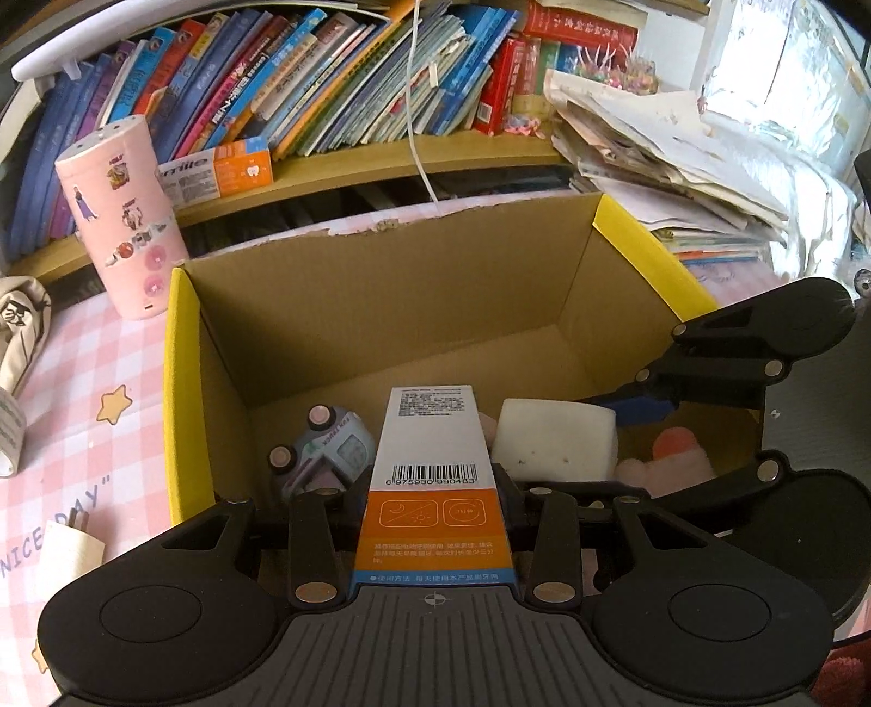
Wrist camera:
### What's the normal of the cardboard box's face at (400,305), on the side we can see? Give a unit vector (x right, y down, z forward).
(0.38, 0.73, -0.56)

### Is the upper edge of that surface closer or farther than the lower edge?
Closer.

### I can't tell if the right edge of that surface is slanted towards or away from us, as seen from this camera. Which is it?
Away from us.

